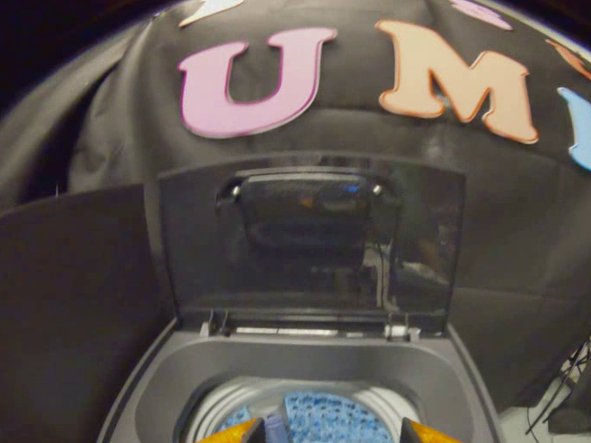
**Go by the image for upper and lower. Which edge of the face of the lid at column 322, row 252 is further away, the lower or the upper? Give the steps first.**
Normal (right, down, forward): x=-0.16, y=0.13, z=-0.98
Result: the lower edge

